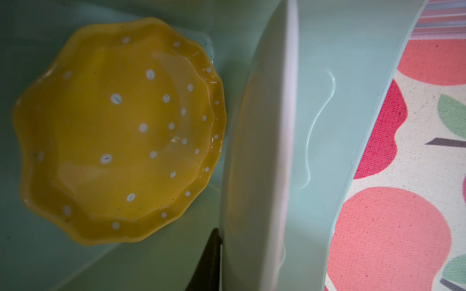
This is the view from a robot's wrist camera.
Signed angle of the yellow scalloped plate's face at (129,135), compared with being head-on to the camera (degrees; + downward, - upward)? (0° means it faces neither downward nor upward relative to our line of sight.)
15
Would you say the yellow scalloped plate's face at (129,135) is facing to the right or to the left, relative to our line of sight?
Right.
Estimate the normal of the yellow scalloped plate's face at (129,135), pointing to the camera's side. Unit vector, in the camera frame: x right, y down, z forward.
(0.83, 0.27, -0.48)
